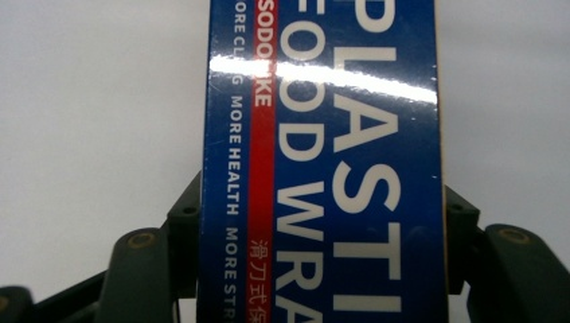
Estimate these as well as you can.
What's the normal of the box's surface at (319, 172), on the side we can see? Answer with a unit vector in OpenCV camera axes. (-0.03, -0.07, -1.00)
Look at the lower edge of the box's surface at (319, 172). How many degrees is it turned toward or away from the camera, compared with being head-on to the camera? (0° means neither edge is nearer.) Toward by 2°.
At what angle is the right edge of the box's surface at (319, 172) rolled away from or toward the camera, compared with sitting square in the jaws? Toward by 2°.
